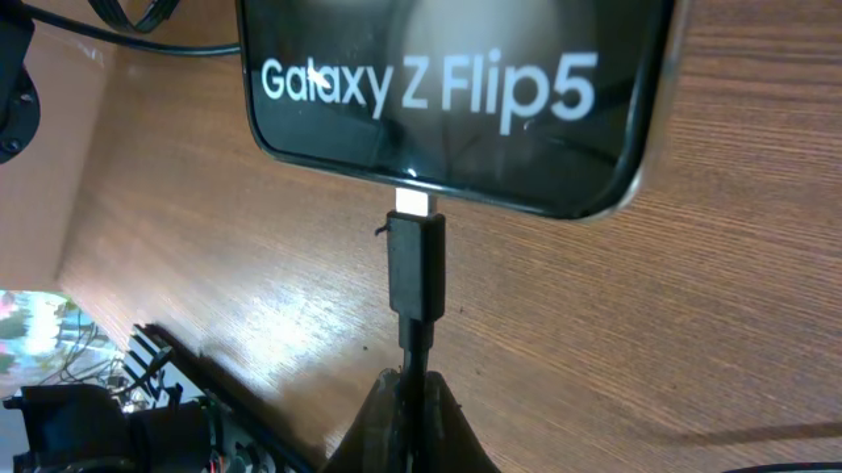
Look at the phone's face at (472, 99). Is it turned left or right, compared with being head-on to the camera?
Left.
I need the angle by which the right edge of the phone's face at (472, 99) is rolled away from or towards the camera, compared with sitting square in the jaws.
Towards by 35 degrees.
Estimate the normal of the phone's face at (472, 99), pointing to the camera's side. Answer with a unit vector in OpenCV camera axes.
(-0.57, 0.25, -0.78)
